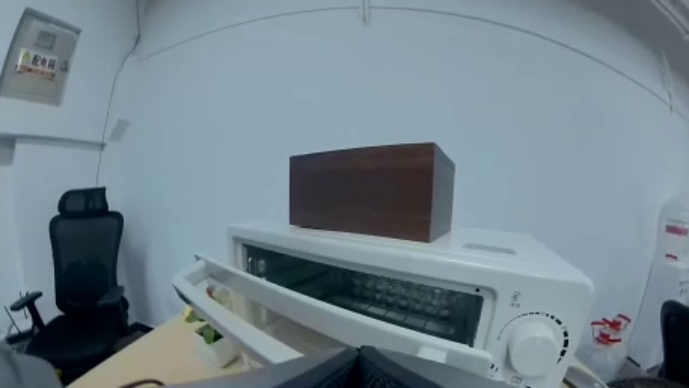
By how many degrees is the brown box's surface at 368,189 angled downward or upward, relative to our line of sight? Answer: 6 degrees up.
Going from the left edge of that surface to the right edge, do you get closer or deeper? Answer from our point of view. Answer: Closer.
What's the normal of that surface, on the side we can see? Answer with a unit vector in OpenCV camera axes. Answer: [-0.58, -0.06, -0.81]
